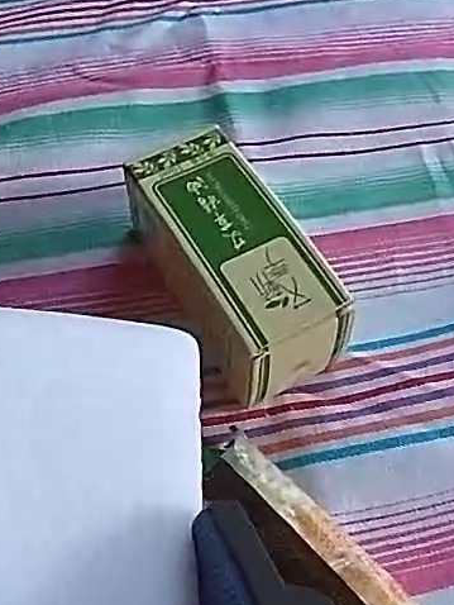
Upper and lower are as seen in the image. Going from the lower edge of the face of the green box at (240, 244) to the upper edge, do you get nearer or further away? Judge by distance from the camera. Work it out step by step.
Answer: Normal (right, down, forward): (0.01, -0.54, -0.84)
Result: further away
